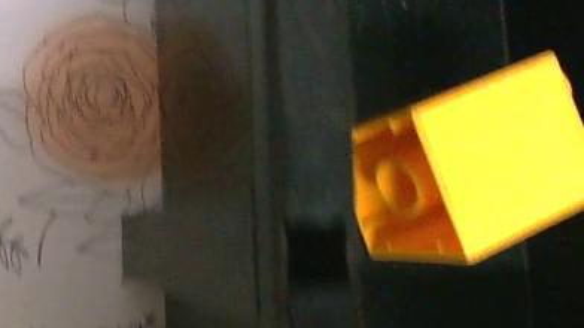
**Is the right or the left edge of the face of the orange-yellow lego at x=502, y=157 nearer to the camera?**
Left.

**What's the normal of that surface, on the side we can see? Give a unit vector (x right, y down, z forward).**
[0.45, -0.12, -0.89]

